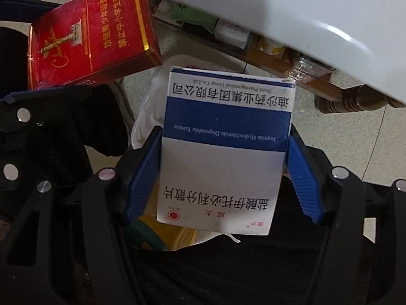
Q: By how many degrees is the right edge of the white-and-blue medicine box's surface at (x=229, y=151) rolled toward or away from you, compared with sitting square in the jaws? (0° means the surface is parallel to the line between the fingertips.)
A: 0°
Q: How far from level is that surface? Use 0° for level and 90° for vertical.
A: 4°
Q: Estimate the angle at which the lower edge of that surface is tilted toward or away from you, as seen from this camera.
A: 13° away
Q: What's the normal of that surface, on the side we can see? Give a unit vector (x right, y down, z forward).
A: (-0.09, 0.23, -0.97)
